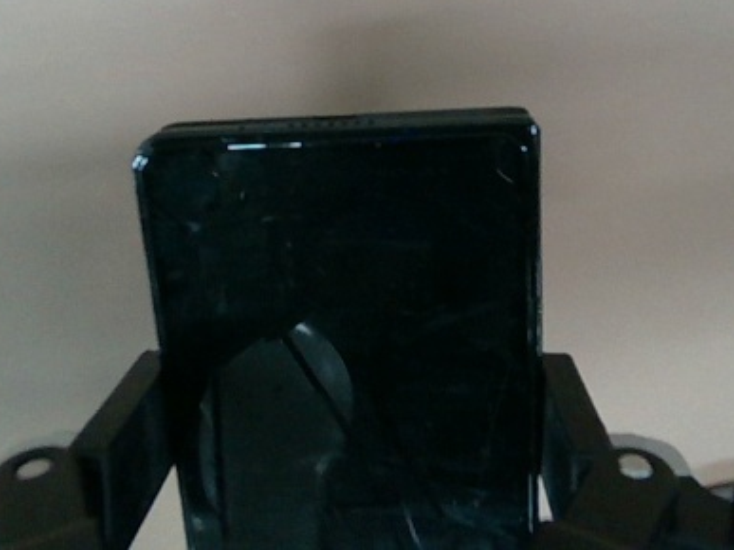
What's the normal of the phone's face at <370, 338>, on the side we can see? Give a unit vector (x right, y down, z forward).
x=-0.08, y=0.39, z=-0.92

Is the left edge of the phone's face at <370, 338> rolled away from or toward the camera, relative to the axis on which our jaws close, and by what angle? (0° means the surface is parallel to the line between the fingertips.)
away by 2 degrees

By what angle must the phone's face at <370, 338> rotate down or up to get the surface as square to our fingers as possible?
turn it up by 5 degrees

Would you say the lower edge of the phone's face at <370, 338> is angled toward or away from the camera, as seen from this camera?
away

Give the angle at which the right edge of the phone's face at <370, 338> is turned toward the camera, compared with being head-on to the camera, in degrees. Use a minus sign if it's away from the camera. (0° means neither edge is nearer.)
5

